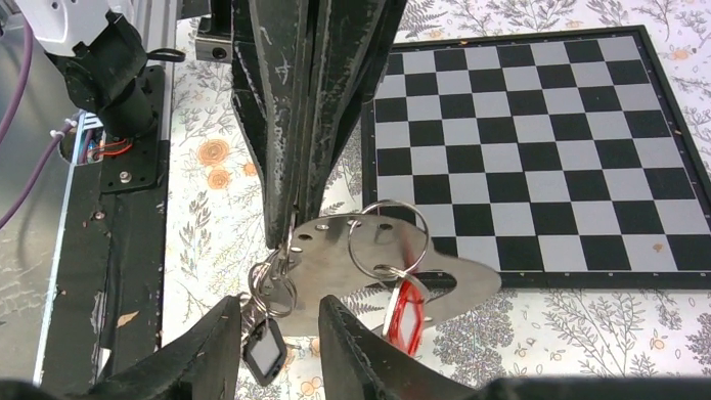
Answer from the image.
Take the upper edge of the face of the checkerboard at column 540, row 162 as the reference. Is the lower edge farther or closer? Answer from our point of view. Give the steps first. Normal (right, down, forward): [0.00, -0.52, -0.85]
Result: closer
